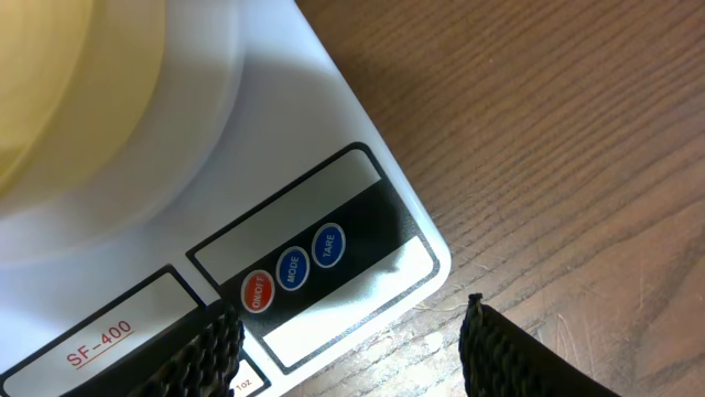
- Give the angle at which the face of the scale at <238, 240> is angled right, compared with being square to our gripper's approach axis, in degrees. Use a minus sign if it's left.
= 8
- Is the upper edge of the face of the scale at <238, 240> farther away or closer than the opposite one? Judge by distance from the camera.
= Closer
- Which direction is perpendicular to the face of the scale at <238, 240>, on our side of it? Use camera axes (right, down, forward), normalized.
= x=0.13, y=0.14, z=-0.98
